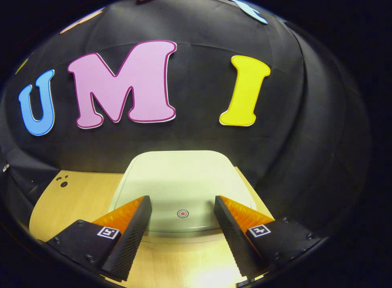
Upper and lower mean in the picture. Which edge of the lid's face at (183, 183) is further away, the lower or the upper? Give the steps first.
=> Normal (right, down, forward): x=0.08, y=-0.87, z=-0.48
Result: Upper.
